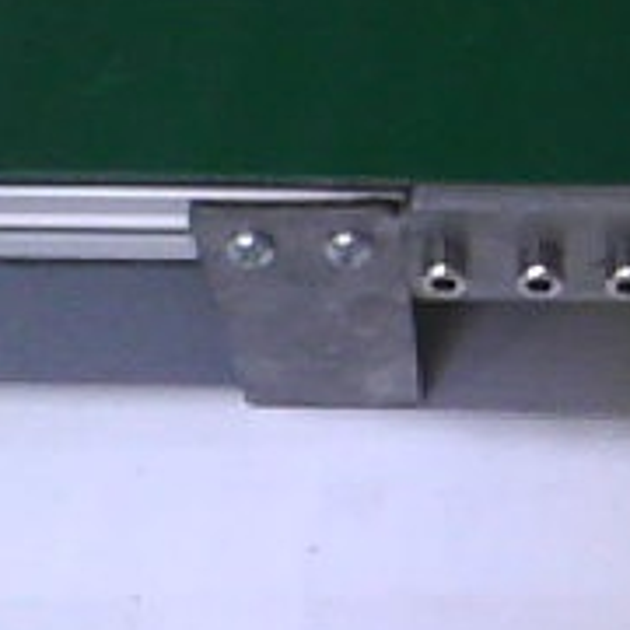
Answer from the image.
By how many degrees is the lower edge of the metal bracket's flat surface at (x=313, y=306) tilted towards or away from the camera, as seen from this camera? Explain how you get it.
Normal (right, down, forward): (-0.08, 0.87, -0.48)
Result: 61° away
